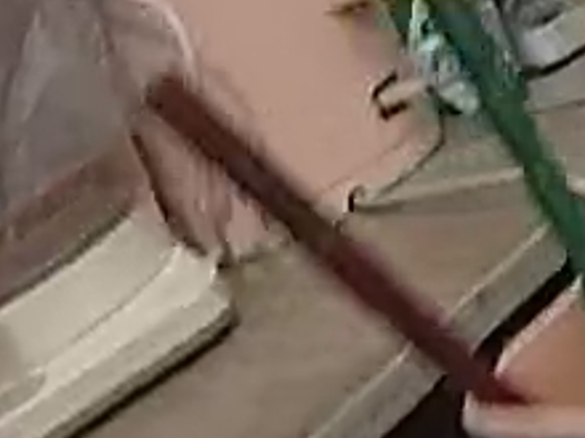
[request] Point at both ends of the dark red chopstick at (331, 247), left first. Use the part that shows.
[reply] (156, 80) and (513, 410)
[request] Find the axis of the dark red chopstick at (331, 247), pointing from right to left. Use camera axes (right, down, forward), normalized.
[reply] [-0.74, -0.66, -0.11]
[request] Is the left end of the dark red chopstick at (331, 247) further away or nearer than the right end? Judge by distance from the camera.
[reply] Nearer.
